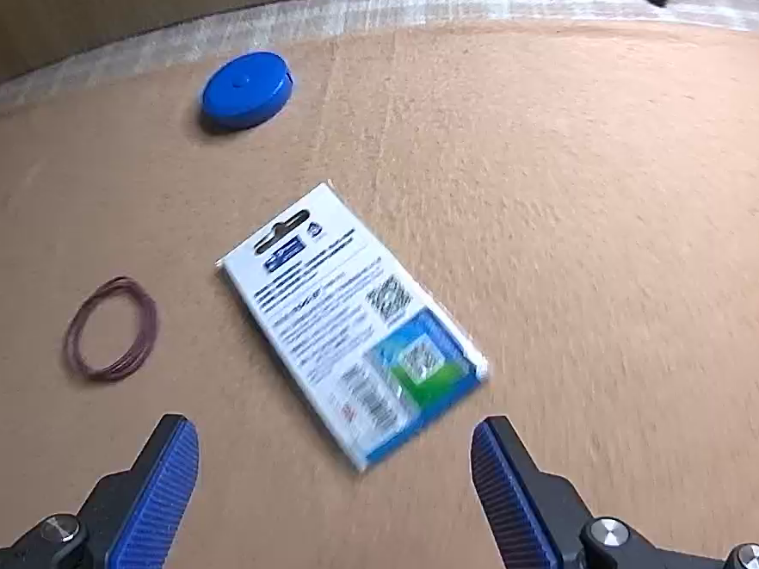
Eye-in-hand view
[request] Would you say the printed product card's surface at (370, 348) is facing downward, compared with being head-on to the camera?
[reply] no
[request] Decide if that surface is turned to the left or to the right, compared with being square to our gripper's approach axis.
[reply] to the left
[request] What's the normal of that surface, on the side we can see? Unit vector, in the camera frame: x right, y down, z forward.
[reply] (-0.20, -0.39, -0.90)
